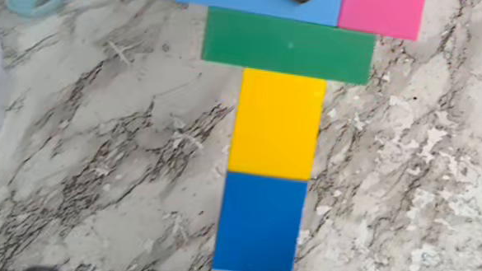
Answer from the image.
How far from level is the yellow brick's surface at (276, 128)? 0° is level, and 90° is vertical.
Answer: 62°
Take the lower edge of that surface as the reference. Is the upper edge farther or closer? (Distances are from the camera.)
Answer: closer
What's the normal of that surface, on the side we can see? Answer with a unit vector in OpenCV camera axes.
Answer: (-0.08, 0.54, -0.84)
